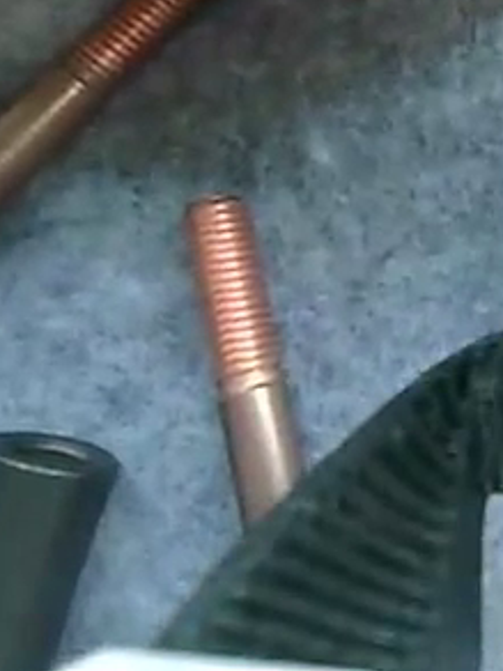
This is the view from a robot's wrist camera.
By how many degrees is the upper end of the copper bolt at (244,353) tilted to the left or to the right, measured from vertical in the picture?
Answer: 11° left.
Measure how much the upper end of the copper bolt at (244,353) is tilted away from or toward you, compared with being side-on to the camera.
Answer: 10° away.
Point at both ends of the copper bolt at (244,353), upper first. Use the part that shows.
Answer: (214,196) and (276,515)
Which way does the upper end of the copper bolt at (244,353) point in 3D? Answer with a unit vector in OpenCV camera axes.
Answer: (-0.21, -0.96, 0.19)
